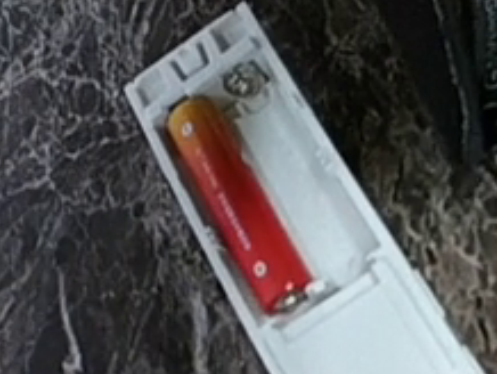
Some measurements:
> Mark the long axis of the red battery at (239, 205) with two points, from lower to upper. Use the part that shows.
(294, 307) and (185, 101)
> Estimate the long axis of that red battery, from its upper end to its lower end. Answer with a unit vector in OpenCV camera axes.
[0.43, 0.79, -0.43]
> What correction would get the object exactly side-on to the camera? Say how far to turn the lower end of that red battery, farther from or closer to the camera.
turn it farther from the camera by 25 degrees
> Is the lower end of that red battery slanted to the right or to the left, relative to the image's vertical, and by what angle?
to the right by 28 degrees
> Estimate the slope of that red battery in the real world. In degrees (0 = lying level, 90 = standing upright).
1 degree
